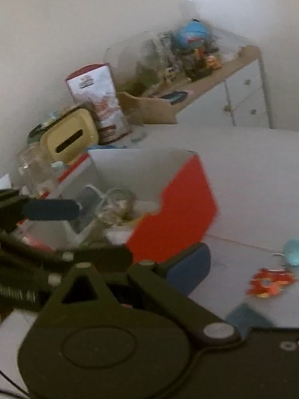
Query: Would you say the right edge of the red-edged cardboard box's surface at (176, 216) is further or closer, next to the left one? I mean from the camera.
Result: further
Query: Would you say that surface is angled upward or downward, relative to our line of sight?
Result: down
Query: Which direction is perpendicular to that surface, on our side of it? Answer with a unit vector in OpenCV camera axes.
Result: (0.71, 0.07, -0.70)
